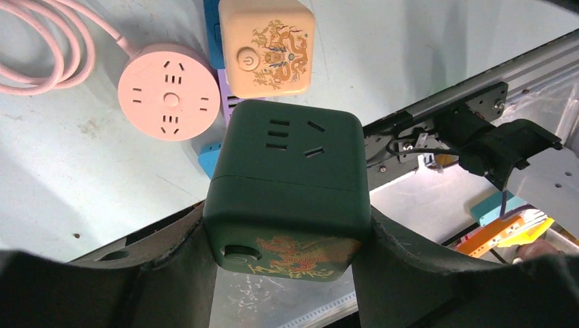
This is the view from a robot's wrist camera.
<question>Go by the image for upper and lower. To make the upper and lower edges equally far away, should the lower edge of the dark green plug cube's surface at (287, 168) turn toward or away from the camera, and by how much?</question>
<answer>turn it away from the camera by 33°</answer>
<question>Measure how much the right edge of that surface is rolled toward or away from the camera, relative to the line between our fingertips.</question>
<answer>away by 5°</answer>
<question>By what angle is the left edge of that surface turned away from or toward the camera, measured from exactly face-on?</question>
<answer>toward by 5°</answer>
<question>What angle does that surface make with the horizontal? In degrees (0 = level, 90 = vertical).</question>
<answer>71°</answer>
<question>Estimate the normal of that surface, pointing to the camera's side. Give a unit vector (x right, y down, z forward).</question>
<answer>[0.08, -0.56, -0.82]</answer>
